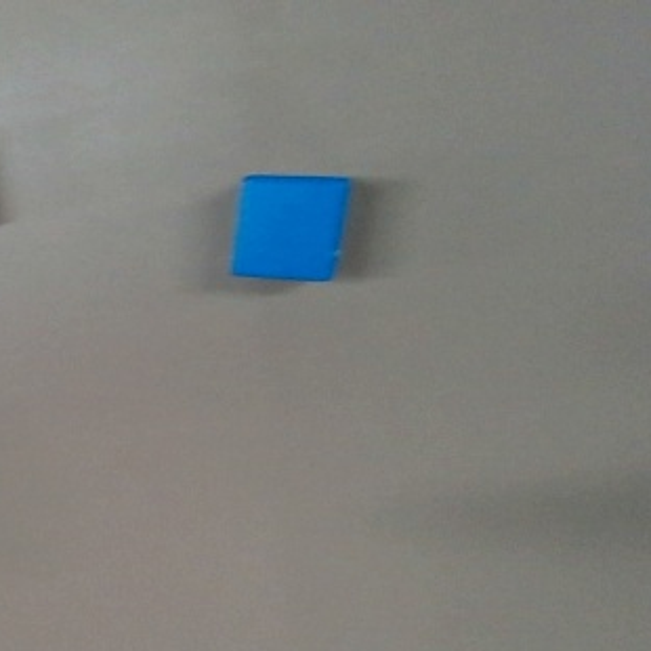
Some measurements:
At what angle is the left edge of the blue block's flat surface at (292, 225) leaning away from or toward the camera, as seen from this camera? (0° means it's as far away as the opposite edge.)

Away from the camera by 3°.

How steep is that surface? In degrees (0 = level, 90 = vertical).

1°.

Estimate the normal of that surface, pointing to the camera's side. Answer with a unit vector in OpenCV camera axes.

[-0.02, 0.17, -0.99]

